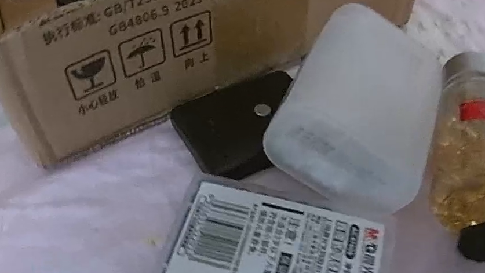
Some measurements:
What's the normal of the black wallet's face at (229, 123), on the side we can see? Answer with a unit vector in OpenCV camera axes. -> x=0.00, y=-0.68, z=-0.73
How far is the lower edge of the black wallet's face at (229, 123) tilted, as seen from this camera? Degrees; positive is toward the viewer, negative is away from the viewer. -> 45
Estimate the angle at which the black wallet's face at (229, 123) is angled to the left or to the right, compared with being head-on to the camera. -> to the left by 2 degrees
